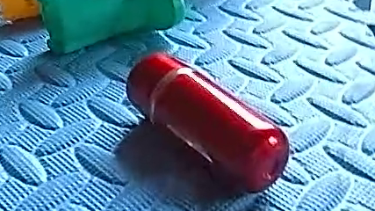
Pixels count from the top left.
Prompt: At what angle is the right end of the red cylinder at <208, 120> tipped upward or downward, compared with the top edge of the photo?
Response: 36° down

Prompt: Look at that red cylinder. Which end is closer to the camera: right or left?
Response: right

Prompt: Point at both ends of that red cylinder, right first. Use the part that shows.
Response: <281, 174> and <133, 67>

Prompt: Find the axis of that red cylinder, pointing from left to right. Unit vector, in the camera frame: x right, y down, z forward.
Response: (0.66, 0.47, -0.58)

